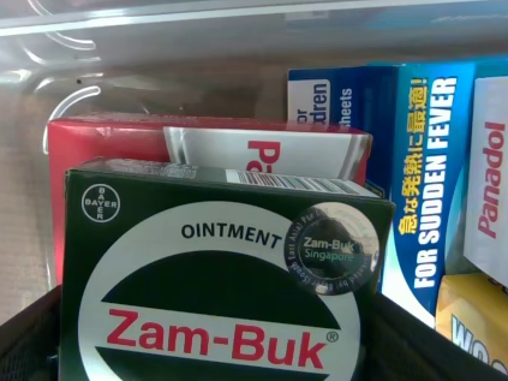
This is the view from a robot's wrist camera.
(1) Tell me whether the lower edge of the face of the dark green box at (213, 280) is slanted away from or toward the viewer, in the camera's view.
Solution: away from the viewer
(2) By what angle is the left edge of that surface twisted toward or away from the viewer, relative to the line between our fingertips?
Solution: 3° away from the viewer
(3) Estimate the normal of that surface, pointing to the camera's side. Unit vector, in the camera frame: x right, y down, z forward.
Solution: x=0.08, y=0.17, z=-0.98
